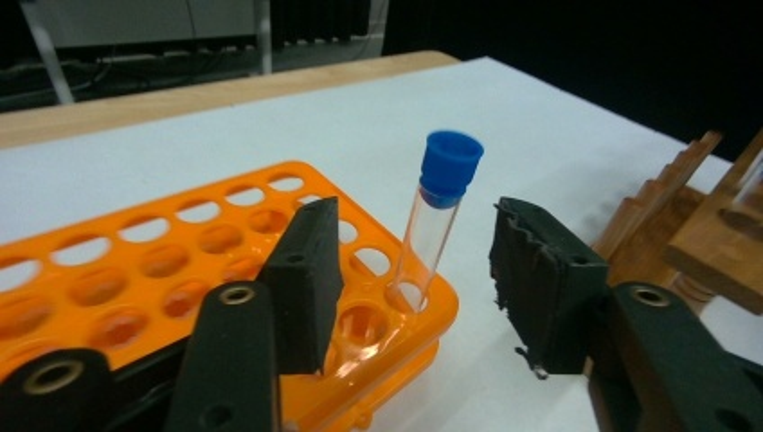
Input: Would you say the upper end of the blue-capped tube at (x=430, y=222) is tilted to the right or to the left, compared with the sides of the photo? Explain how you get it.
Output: Ends: upper (x=459, y=132); lower (x=402, y=311)
Result: Right
